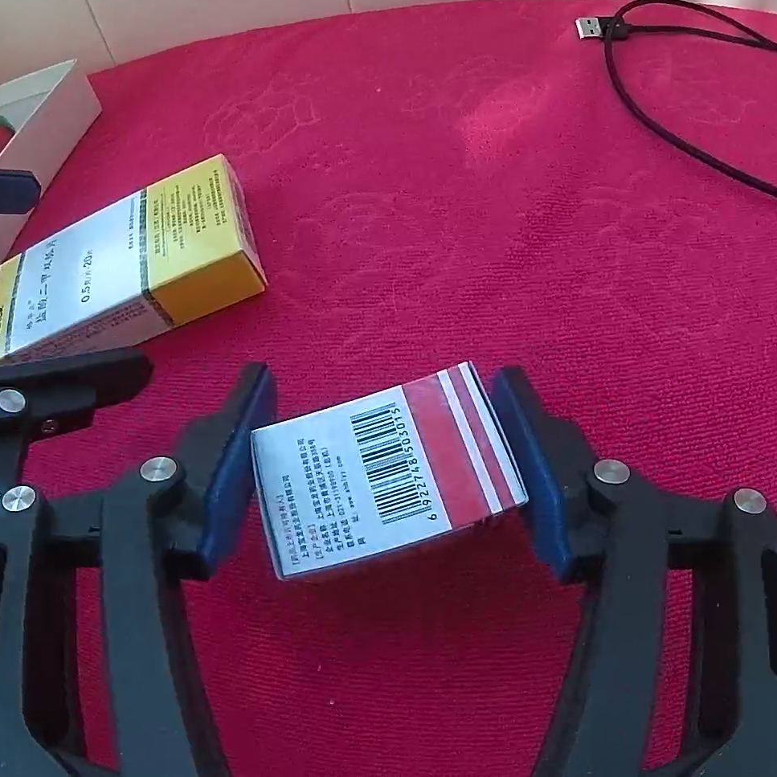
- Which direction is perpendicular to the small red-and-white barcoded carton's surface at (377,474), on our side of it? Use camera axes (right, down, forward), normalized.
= (-0.15, -0.39, -0.91)
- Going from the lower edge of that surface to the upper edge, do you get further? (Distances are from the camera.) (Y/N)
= Y
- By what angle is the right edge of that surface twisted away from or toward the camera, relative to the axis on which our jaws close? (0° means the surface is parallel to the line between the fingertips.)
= 10° toward
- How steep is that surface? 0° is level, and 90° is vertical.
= 1°
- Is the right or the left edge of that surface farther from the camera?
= left
